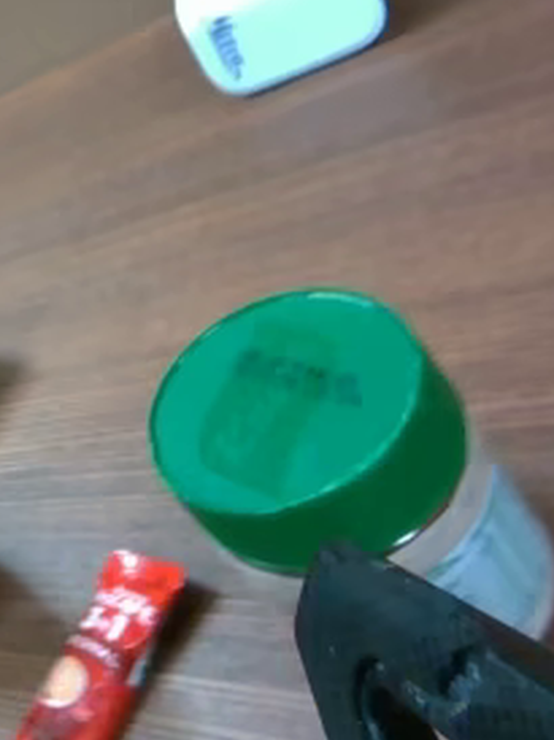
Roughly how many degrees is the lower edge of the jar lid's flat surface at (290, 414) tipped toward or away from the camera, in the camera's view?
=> 39° toward.
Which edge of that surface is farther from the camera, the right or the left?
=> Left.
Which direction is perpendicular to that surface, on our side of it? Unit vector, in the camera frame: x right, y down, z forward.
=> x=-0.41, y=-0.61, z=-0.68
